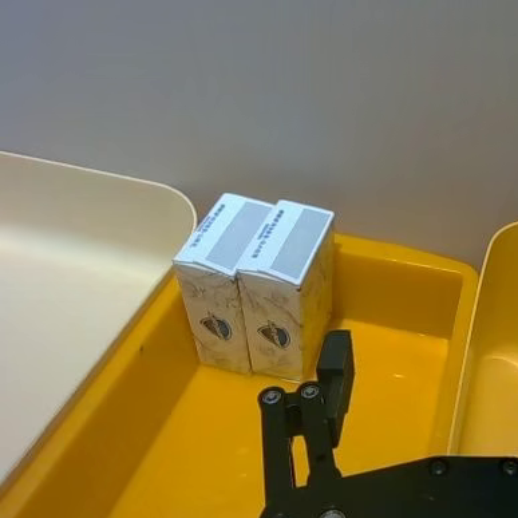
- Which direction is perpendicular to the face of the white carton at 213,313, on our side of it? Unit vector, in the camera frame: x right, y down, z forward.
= (-0.38, 0.68, -0.62)
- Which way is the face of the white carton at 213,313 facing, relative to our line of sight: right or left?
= Left
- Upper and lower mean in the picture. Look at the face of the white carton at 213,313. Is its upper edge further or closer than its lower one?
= Closer
